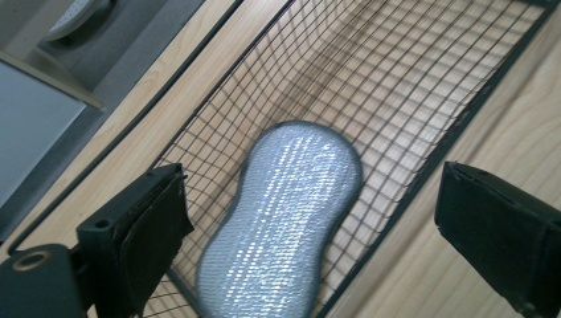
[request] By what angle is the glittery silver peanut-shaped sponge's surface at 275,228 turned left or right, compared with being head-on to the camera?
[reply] 16 deg left
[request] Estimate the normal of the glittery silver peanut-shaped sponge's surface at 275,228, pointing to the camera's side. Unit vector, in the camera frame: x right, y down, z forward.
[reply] [-0.26, -0.28, -0.93]
